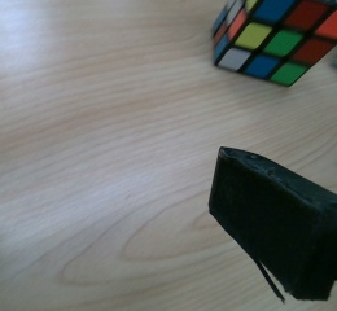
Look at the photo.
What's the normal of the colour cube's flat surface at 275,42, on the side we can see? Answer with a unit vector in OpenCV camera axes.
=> (-0.11, 0.77, -0.63)
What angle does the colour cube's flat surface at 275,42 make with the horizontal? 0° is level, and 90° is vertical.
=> 90 degrees
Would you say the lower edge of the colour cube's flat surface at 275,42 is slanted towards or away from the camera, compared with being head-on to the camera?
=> away from the camera
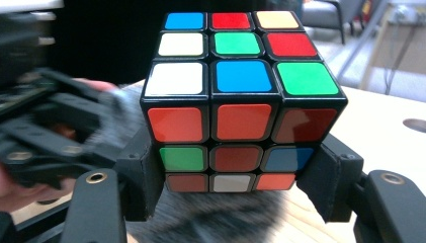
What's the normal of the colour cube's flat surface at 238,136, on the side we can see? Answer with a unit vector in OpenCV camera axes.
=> (0.02, 0.72, -0.69)
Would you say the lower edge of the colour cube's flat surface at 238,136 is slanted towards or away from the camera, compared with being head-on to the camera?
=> away from the camera
